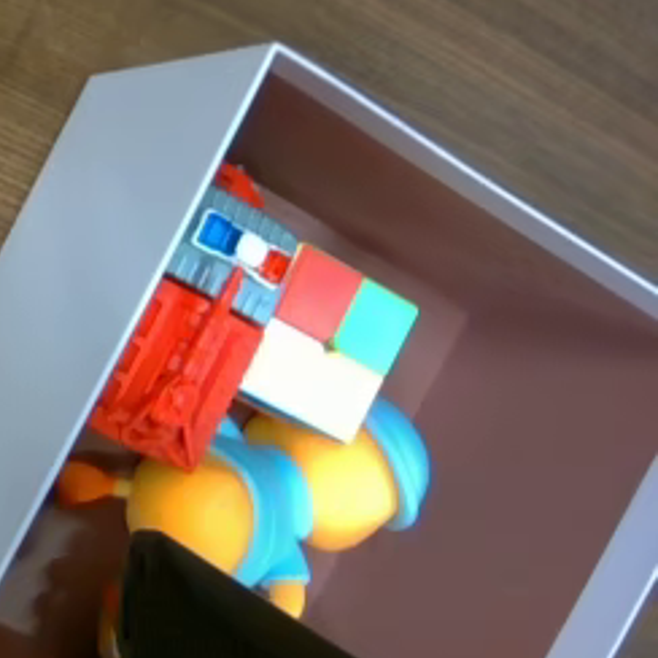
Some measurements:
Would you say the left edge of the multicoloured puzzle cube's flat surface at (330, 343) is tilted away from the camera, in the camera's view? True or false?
false

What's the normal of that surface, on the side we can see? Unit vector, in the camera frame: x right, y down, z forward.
(0.66, 0.18, -0.73)

